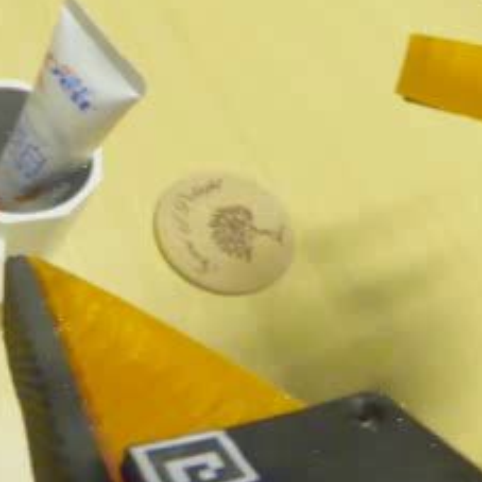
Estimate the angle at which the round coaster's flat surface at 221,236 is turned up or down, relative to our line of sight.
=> 32 deg up
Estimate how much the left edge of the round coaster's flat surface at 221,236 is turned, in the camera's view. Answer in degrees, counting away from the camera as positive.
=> -29
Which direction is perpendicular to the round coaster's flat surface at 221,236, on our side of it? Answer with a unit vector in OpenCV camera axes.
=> [0.45, -0.47, -0.76]
